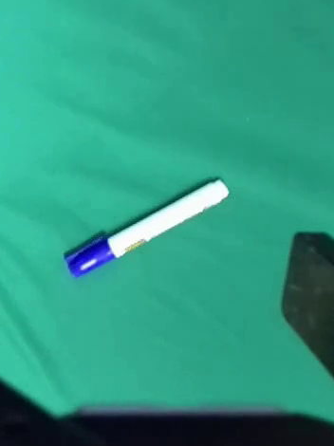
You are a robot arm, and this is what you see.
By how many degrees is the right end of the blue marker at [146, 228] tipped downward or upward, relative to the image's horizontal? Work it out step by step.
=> Ends: right [226, 186]; left [69, 269]
Result: 28 degrees up
